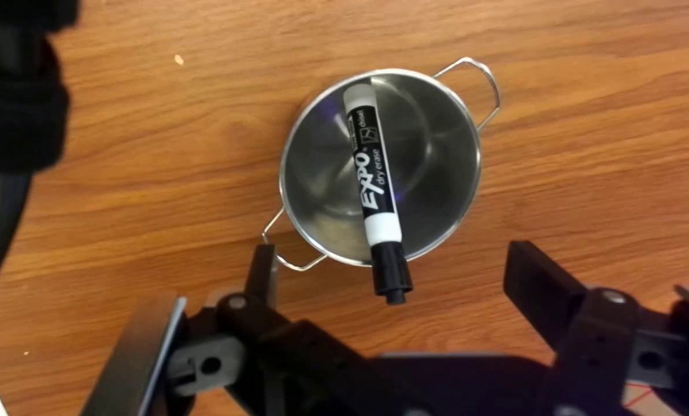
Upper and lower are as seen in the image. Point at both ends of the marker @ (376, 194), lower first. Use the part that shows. (395, 304) and (356, 84)
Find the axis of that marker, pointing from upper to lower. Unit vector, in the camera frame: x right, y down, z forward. x=0.16, y=0.97, z=-0.20
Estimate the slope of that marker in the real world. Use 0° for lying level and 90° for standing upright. 30°
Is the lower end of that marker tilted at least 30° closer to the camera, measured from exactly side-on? Nope
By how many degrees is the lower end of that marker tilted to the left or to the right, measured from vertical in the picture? 10° right
